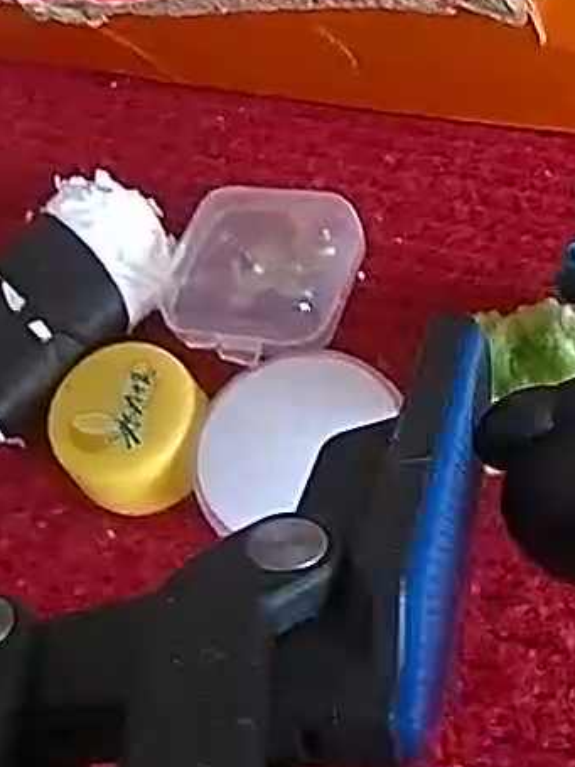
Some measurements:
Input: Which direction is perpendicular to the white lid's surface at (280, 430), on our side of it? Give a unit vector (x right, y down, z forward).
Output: x=-0.31, y=-0.51, z=-0.80
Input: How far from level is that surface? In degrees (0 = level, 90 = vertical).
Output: 1 deg.
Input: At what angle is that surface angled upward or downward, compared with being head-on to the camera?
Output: Upward by 30 deg.
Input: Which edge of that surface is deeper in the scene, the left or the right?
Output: The left edge.
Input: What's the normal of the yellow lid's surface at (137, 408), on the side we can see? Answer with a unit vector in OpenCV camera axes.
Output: x=-0.28, y=-0.50, z=-0.82
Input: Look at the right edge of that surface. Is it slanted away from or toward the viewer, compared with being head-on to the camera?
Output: Toward the viewer.
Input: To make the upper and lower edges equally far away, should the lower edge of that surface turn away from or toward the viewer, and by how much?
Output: Turn it away from the viewer by 32 deg.
